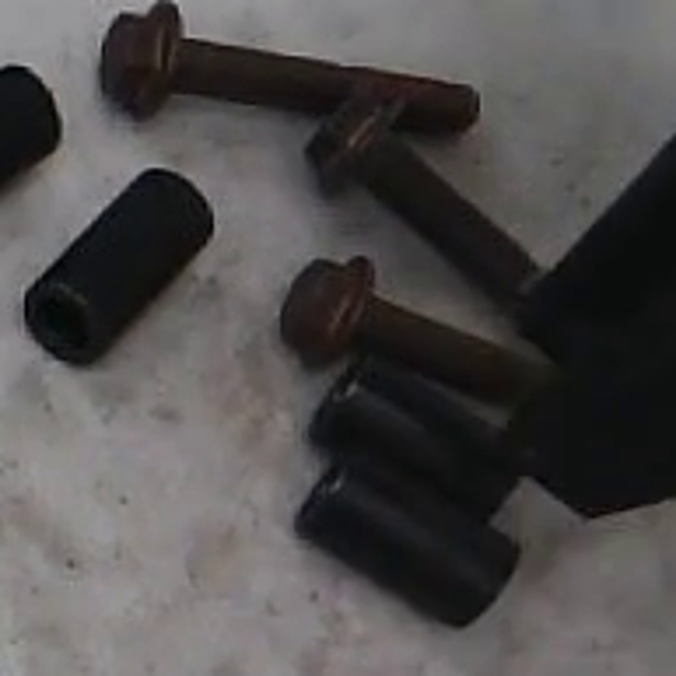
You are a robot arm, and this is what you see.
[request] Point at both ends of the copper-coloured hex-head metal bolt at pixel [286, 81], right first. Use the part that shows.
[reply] [482, 99] and [100, 65]
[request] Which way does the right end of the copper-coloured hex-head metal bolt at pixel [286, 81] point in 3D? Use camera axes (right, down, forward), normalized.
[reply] x=0.87, y=0.09, z=0.48
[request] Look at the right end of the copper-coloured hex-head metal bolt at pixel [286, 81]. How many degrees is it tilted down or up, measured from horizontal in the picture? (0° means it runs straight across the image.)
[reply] Down by 5°
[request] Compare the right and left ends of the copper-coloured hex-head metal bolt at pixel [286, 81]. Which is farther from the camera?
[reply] Right
